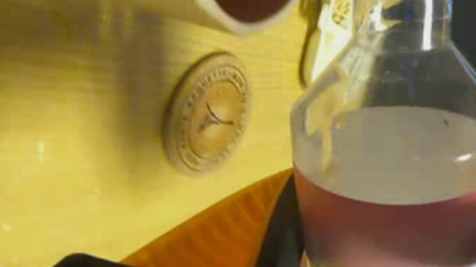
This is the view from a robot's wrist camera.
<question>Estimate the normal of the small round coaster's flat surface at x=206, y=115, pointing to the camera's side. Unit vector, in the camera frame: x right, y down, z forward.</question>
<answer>x=0.80, y=0.17, z=-0.57</answer>
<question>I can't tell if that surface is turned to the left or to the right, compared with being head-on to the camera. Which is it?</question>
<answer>Right</answer>
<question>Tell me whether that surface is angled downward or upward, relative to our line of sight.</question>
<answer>Down</answer>
